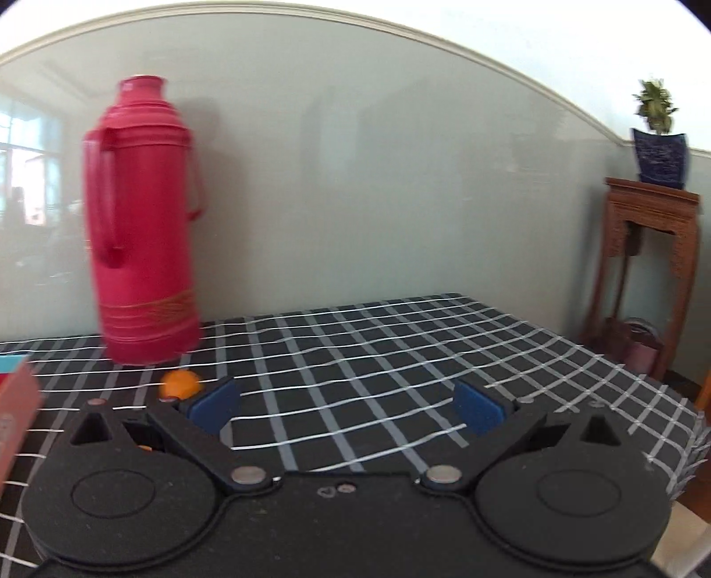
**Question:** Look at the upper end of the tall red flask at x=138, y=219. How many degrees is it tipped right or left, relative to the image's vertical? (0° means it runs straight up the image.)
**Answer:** 3° left

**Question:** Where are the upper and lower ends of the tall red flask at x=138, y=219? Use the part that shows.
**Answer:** x=144, y=75 and x=158, y=362

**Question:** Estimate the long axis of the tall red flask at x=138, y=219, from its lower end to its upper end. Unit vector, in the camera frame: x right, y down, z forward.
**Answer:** (0.05, -0.95, -0.30)

